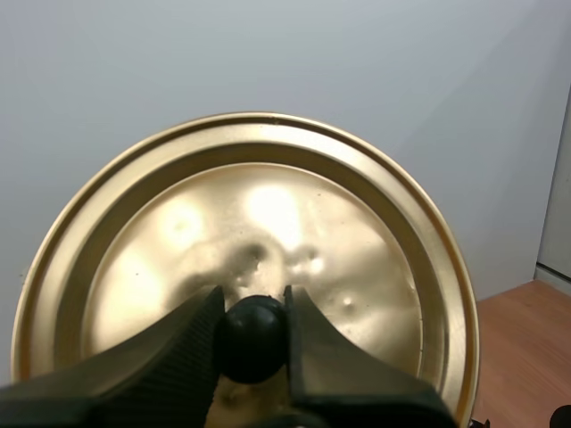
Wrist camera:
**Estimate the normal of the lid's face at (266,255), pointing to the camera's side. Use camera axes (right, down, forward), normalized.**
[0.04, -0.20, -0.98]

